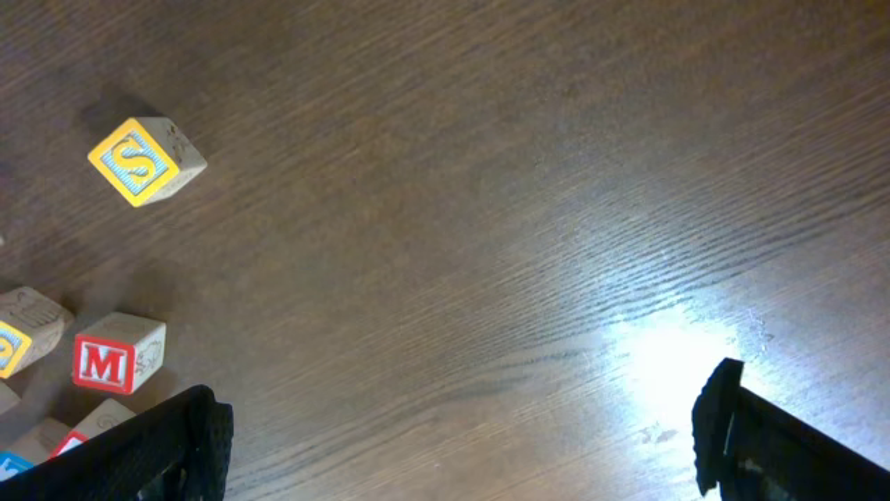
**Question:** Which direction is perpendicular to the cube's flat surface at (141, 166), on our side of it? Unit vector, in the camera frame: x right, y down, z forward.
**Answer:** x=0.08, y=0.29, z=-0.95

